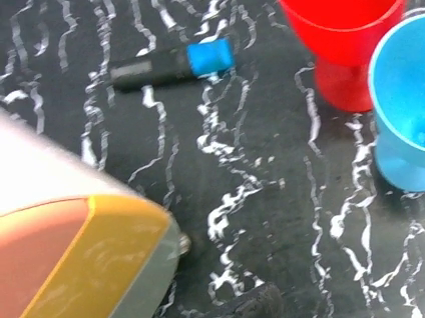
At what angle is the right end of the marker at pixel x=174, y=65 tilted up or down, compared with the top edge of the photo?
12 degrees up.

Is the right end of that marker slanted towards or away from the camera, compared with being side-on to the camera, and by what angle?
19 degrees towards the camera.

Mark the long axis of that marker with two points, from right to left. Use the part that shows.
x=232, y=52 and x=110, y=79

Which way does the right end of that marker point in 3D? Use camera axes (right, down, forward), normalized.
x=0.91, y=-0.26, z=-0.32

